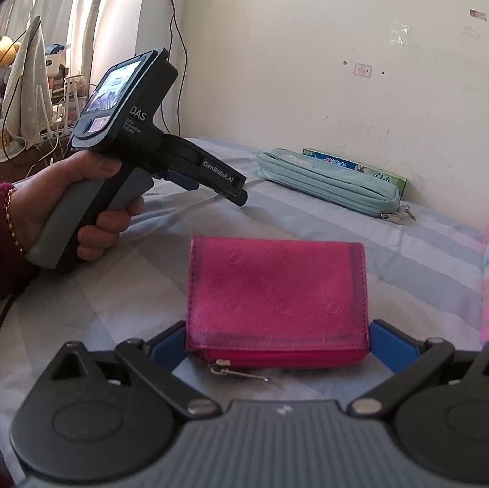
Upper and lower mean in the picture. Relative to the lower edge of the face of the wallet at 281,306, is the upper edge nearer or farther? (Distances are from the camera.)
Farther
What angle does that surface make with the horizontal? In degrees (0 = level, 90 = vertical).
35°
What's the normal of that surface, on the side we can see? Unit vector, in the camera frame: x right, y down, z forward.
(-0.05, -0.42, -0.91)
